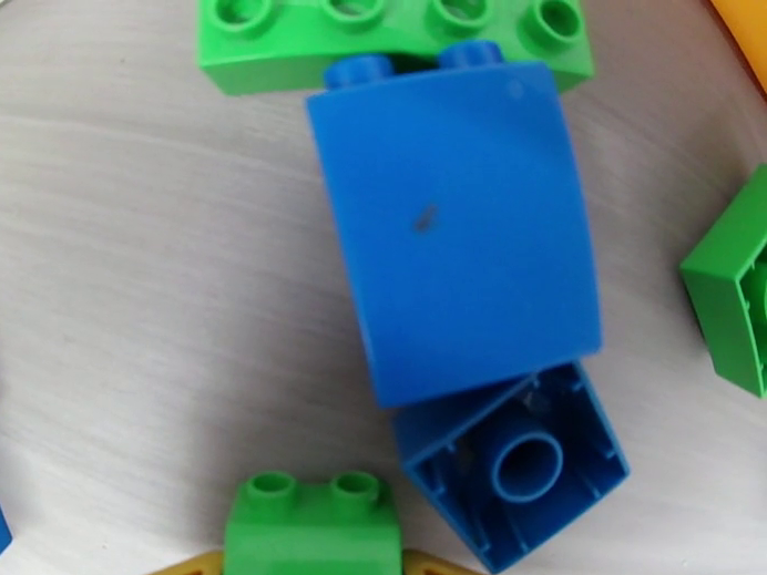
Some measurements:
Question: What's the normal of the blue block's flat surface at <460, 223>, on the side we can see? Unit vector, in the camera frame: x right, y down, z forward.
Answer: x=0.09, y=0.12, z=-0.99

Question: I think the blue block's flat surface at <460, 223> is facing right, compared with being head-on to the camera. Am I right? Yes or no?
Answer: Yes.

